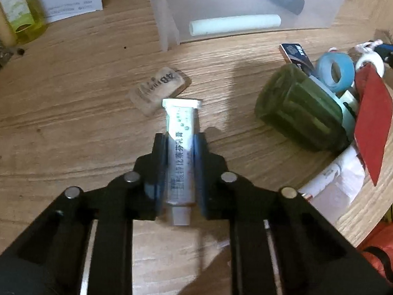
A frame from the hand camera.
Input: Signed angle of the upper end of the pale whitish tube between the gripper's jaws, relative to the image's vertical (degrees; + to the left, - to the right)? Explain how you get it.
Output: Ends: upper <181, 98>; lower <180, 225>
Result: 0
